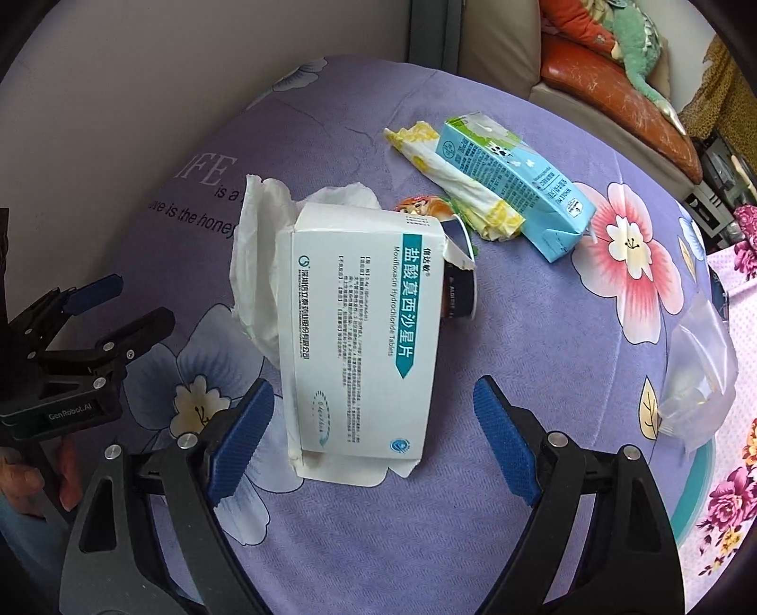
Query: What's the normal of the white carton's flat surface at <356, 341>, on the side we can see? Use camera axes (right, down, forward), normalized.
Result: (-0.04, 0.21, -0.98)
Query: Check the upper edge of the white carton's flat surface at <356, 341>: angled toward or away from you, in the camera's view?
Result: toward
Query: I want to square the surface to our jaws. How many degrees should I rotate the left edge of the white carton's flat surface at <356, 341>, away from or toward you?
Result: turn it toward me by 3 deg
